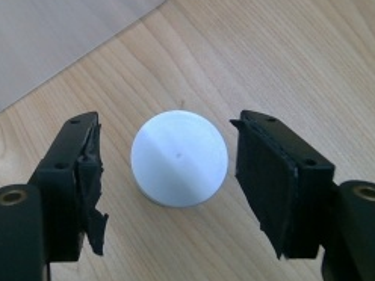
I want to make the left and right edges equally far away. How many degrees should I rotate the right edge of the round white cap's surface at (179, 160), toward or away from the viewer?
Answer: Turn it toward the viewer by 7 deg.
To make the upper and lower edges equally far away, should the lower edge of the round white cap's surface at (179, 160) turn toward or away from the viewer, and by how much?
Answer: Turn it away from the viewer by 8 deg.
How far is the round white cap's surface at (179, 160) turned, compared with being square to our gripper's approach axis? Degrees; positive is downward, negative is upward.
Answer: -34
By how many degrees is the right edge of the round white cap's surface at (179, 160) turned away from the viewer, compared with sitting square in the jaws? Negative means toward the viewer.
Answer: 1
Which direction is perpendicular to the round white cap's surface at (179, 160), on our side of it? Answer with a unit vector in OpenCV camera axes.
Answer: (0.15, -0.20, -0.97)
